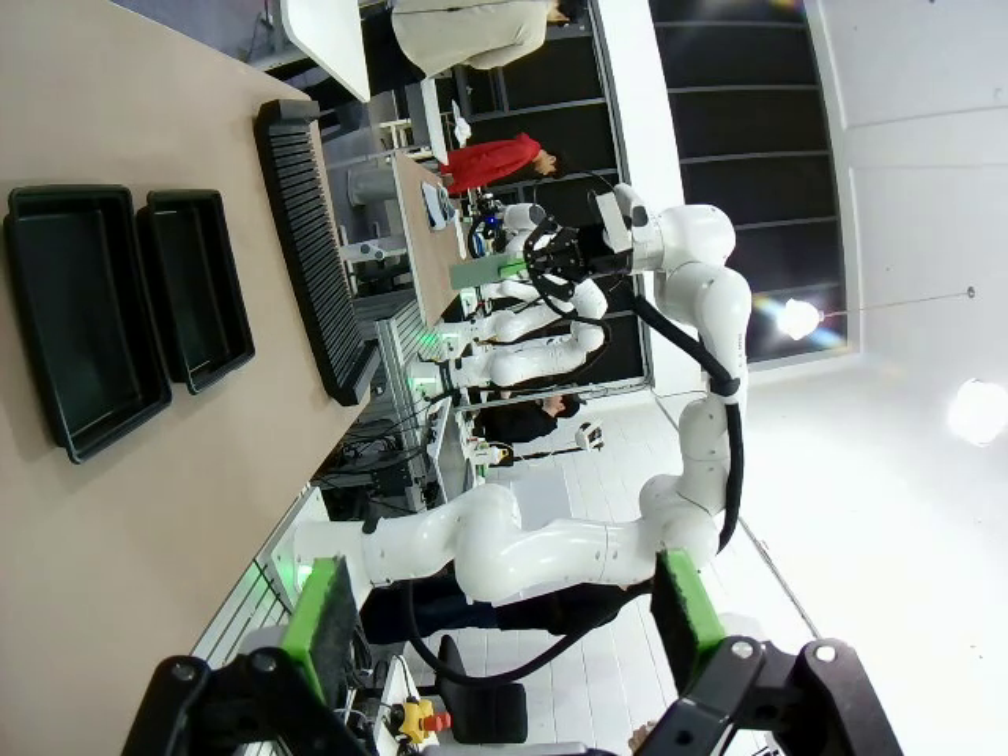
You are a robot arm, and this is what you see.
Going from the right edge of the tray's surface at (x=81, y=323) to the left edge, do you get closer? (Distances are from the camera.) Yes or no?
yes

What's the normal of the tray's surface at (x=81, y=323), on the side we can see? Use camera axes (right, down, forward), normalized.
[0.99, -0.14, -0.07]

